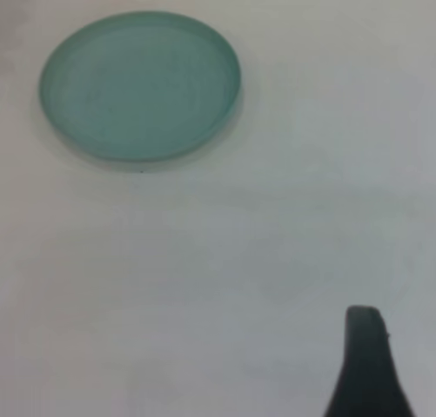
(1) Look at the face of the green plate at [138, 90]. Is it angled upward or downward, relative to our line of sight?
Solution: Up.
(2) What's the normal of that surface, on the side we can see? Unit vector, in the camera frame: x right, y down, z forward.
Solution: (-0.04, -0.48, -0.88)
